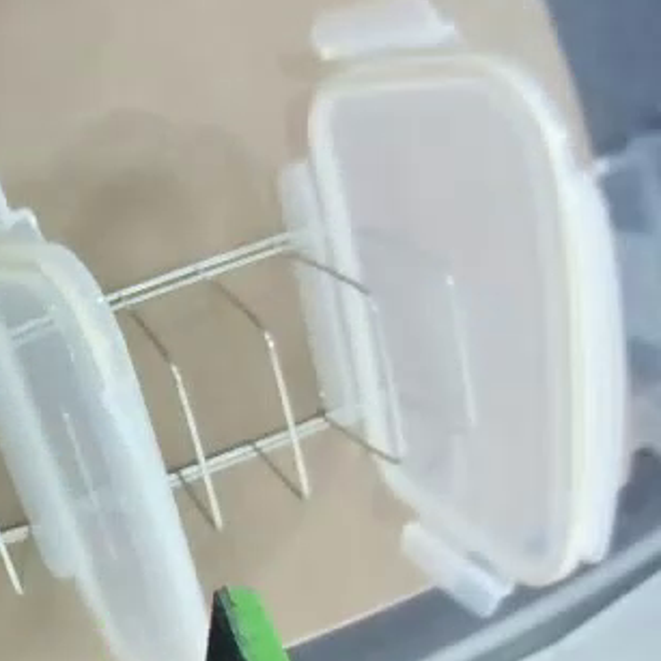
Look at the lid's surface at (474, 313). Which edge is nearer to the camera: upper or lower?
upper
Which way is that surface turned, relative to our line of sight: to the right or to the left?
left
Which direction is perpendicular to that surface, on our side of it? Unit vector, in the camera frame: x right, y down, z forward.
x=-0.84, y=0.31, z=-0.44
